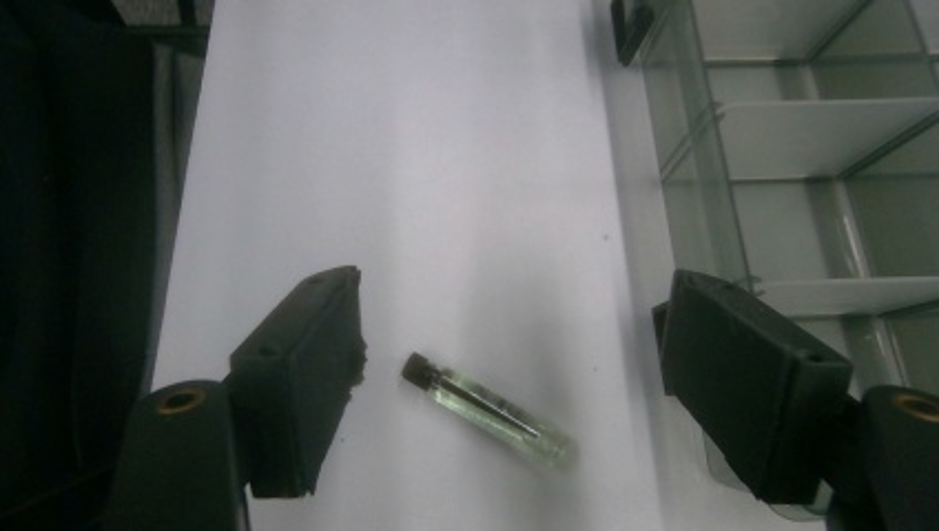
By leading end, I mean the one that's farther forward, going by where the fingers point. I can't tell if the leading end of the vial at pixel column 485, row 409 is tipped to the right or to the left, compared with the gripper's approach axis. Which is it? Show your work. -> Ends: left column 406, row 362; right column 569, row 458
Axis, right to left (right, down, forward): x=-0.87, y=-0.49, z=0.10
Fingers: x=-0.01, y=-0.31, z=0.95
Result: left
